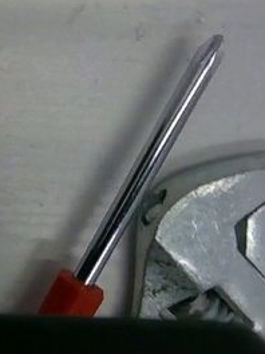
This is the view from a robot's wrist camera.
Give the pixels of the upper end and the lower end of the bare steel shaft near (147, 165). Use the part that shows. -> (220, 35) and (81, 281)
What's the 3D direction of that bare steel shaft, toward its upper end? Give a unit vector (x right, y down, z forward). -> [0.45, -0.89, 0.04]
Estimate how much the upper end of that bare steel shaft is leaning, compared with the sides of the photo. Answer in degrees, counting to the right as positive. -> 30
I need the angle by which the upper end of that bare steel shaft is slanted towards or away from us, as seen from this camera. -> 4° away
